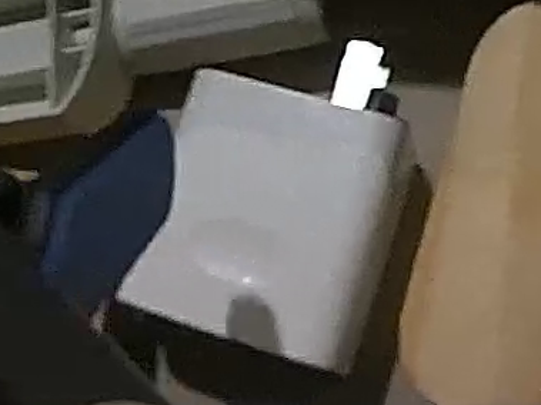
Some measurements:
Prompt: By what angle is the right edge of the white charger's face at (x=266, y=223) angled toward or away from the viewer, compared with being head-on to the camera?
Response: 13 degrees toward.

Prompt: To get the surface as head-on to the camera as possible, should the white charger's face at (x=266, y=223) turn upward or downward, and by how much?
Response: Turn it 12 degrees down.

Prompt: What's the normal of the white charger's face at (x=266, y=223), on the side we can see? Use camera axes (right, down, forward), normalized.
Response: [-0.22, -0.23, -0.95]

